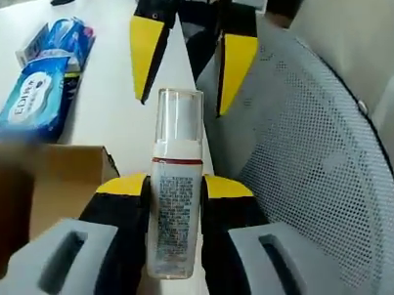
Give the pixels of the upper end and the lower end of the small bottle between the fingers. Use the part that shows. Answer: (180, 90) and (170, 279)
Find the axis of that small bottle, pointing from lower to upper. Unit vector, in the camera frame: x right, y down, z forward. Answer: (0.03, -1.00, 0.04)
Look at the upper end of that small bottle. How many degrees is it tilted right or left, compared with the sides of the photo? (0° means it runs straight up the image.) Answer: Right by 3°.
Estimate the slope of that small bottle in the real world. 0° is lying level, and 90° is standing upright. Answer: 26°.
